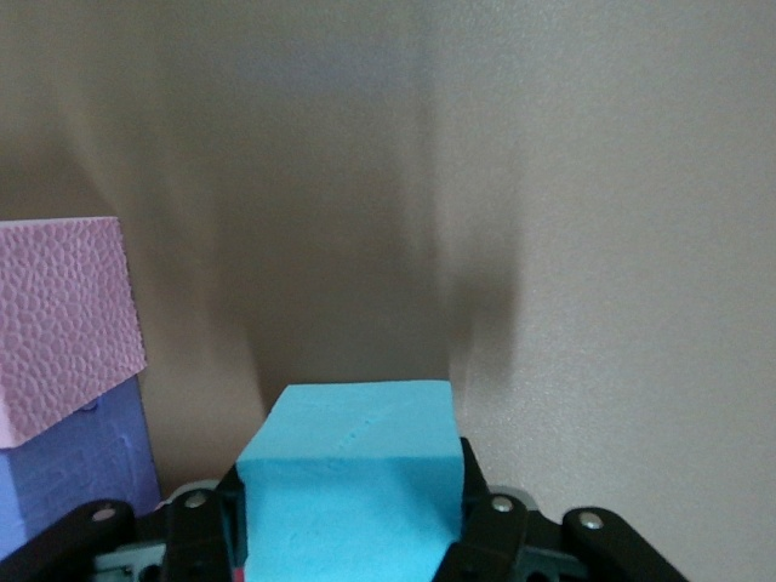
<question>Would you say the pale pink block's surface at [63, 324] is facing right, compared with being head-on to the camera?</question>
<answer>yep</answer>
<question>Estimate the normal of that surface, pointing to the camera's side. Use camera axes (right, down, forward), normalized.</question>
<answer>[0.99, -0.05, -0.13]</answer>
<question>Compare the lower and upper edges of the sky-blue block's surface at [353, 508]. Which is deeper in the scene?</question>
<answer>the lower edge</answer>
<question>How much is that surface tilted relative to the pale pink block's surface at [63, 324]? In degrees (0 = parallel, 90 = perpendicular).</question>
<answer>86°</answer>
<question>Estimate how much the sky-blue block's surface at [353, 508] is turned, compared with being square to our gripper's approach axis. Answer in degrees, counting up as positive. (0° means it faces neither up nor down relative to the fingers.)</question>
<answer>0</answer>
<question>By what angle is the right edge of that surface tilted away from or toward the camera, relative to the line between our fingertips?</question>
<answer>toward the camera by 3°</answer>
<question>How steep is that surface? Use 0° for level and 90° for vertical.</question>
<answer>8°</answer>
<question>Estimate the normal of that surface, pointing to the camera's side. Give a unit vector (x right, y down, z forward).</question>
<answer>[-0.06, 0.09, -0.99]</answer>
